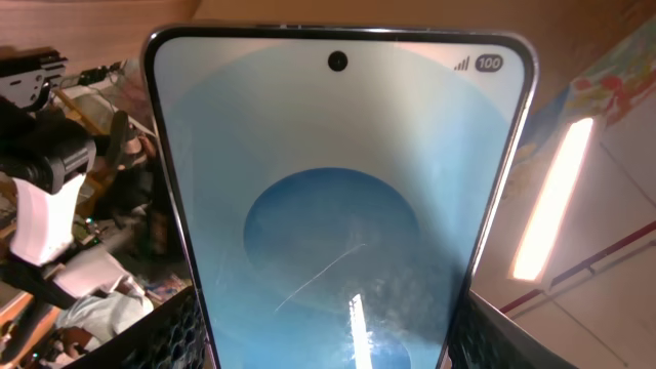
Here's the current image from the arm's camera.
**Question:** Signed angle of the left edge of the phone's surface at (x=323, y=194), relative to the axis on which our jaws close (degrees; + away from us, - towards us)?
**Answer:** 1

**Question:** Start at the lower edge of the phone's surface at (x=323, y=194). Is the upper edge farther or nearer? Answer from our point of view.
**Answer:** nearer

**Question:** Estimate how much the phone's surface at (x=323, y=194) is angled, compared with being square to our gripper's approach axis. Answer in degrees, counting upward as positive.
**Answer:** 0

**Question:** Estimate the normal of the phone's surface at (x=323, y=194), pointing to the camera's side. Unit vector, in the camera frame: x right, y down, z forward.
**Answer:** x=-0.02, y=0.44, z=-0.90

